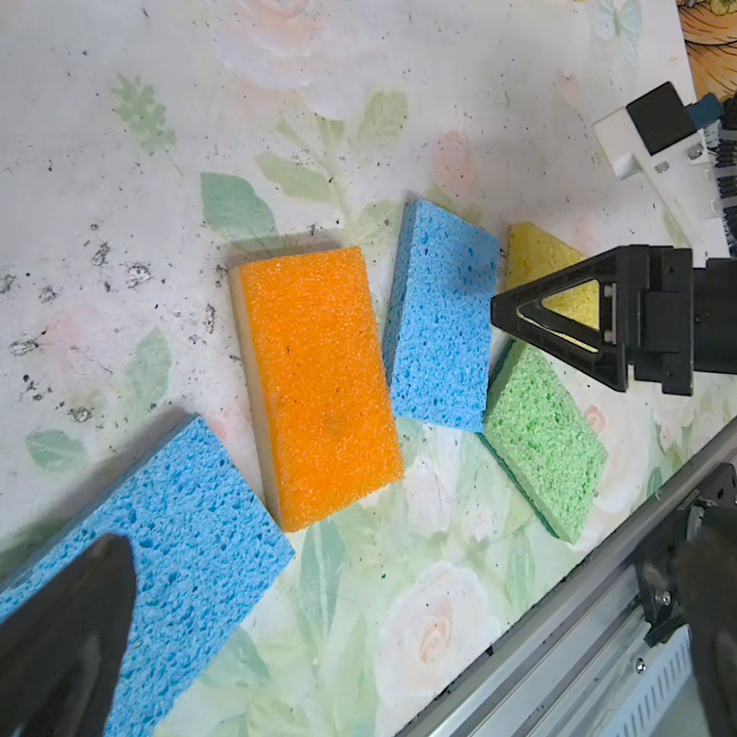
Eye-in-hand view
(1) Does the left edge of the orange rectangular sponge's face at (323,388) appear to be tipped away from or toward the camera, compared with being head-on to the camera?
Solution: Toward the camera
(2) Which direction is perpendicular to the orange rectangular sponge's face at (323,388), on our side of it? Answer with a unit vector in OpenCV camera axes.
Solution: x=0.58, y=-0.01, z=-0.81
